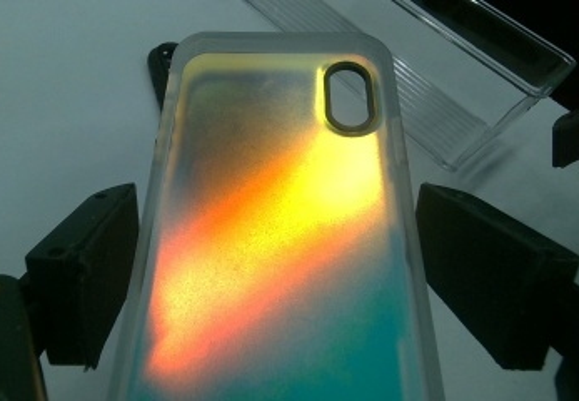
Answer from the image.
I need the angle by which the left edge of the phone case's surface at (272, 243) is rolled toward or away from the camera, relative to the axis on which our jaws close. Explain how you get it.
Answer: Normal (right, down, forward): x=0.06, y=-0.38, z=-0.92
Line between the fingertips: x=0.99, y=0.00, z=0.14
Result: away by 4 degrees
